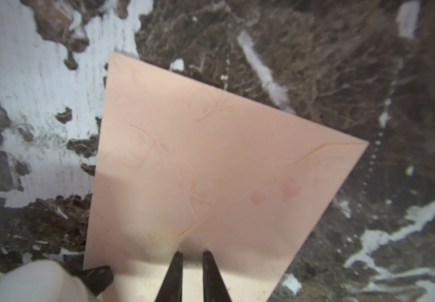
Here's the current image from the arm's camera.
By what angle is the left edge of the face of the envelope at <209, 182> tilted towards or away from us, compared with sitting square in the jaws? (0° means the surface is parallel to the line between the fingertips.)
away from us by 7 deg
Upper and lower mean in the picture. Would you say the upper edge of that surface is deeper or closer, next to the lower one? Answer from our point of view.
closer
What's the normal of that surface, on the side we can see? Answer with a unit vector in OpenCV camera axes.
x=0.03, y=0.27, z=-0.96
